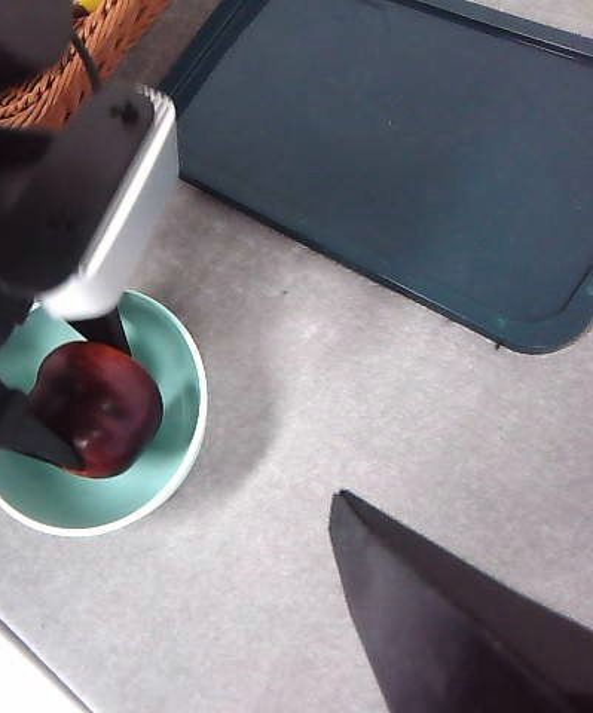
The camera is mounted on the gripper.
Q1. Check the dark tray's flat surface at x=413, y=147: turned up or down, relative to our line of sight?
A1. up

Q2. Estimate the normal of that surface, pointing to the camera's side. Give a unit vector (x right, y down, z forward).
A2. x=-0.07, y=-0.31, z=-0.95

